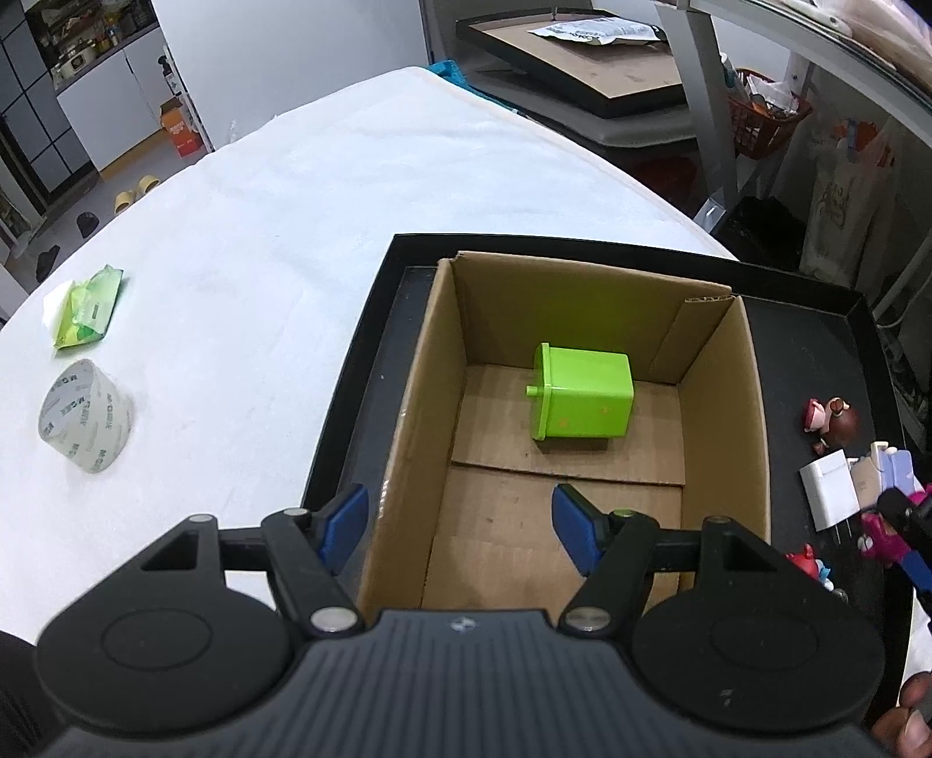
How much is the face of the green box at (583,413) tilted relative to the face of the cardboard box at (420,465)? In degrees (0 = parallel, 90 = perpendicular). 79 degrees
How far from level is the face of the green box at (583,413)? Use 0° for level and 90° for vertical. 59 degrees
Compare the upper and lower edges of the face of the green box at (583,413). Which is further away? lower
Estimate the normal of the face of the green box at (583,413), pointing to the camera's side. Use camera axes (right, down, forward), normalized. [-0.03, 0.48, -0.88]
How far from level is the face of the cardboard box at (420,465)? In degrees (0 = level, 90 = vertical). 88 degrees
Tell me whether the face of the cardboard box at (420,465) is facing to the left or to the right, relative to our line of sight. right
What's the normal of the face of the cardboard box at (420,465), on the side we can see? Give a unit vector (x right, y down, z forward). [0.98, 0.08, -0.20]
